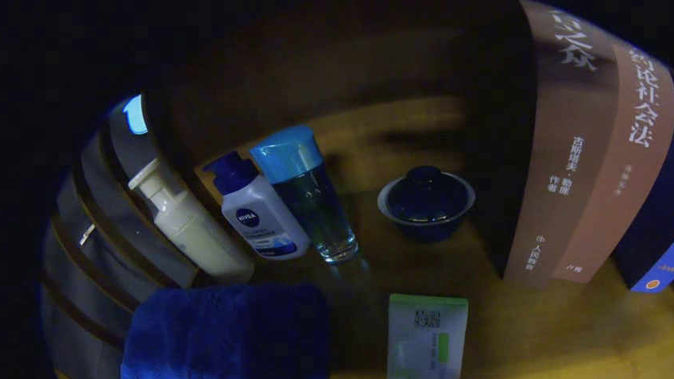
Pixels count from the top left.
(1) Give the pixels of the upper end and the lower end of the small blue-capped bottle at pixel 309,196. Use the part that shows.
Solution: 275,133 and 348,260
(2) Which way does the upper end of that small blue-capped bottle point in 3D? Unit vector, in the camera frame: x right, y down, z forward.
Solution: (-0.33, -0.79, -0.52)
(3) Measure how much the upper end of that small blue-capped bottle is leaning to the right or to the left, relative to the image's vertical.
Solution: 30 degrees left
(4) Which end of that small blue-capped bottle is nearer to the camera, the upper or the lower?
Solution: upper
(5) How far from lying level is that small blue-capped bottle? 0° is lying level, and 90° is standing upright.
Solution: 88 degrees
